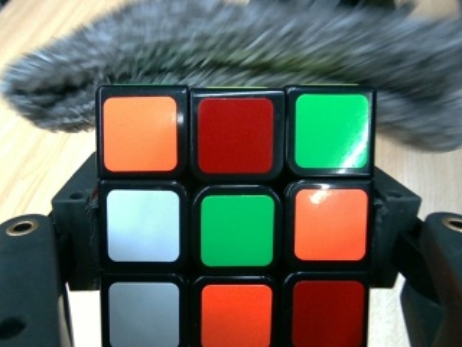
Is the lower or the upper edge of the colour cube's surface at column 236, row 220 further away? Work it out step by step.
Normal (right, down, forward): (0.09, 0.08, -0.99)
Result: Lower.
